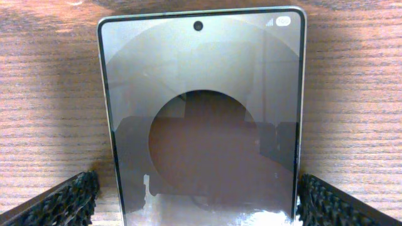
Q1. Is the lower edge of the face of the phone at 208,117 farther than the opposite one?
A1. Yes

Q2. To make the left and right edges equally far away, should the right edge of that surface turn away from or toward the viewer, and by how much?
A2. 0 degrees

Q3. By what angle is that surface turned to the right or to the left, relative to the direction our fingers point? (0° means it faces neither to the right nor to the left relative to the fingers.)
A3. 1 degree left

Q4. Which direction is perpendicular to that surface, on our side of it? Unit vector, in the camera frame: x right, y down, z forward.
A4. (-0.03, 0.22, -0.98)

